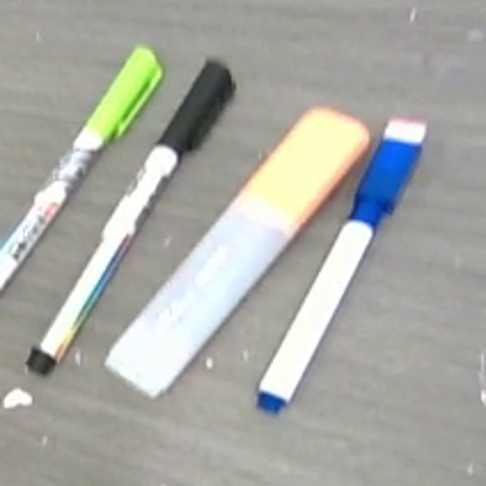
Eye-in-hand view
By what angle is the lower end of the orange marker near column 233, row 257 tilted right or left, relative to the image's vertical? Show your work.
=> Ends: lower column 130, row 383; upper column 349, row 116
Result: left by 39 degrees
